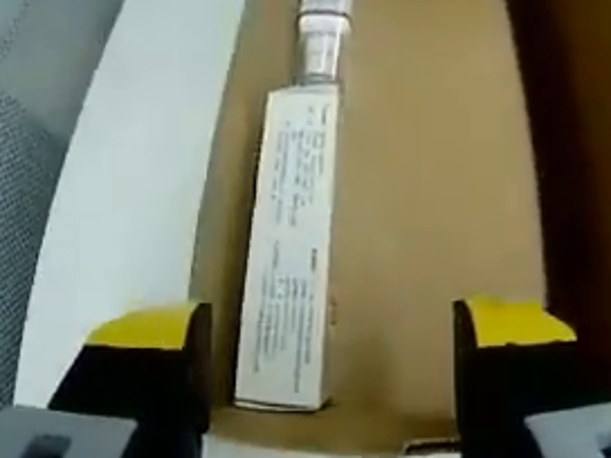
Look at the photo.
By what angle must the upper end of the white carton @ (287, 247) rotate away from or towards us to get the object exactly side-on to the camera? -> turn it 15 degrees towards us
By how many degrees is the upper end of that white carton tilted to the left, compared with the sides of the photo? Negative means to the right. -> -4
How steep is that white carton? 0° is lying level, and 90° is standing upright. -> 0 degrees
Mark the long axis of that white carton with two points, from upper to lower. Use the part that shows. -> (301, 83) and (276, 410)
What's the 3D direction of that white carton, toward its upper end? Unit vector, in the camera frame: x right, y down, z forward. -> [0.07, -0.96, 0.27]
